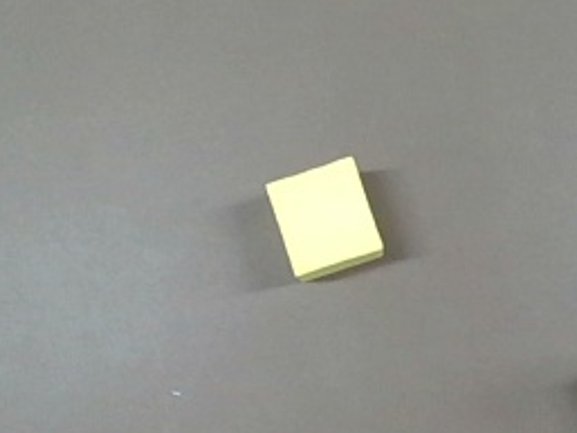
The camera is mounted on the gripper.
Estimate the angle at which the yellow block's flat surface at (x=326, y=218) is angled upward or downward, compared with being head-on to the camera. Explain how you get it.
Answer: Normal (right, down, forward): x=-0.06, y=-0.15, z=-0.99
Result: 8° up
